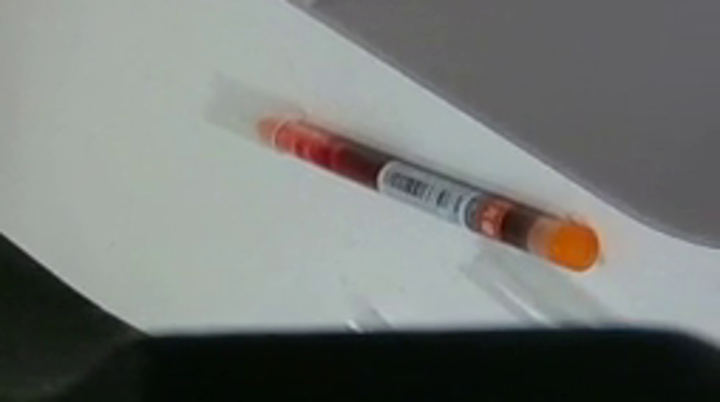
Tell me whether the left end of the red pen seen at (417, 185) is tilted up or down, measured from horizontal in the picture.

Up.

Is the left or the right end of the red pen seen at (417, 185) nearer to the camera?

The right end.

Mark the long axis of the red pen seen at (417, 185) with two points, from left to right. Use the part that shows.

(259, 124) and (598, 255)

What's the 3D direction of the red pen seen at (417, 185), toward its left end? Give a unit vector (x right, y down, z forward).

(-0.62, -0.27, 0.73)

